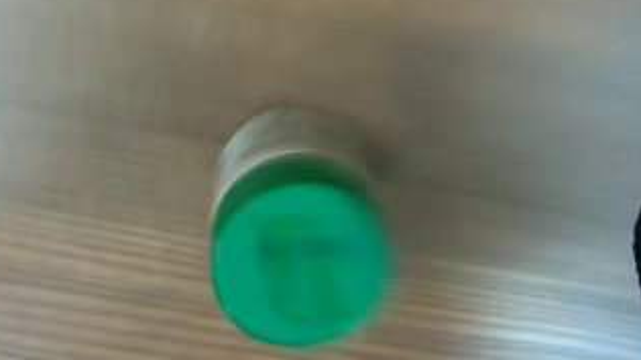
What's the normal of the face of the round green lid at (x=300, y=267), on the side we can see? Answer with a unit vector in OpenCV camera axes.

x=0.03, y=0.37, z=-0.93

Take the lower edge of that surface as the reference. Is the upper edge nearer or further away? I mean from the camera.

Nearer.

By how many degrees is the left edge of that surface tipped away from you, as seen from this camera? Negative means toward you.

0

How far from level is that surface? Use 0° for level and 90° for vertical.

3°.

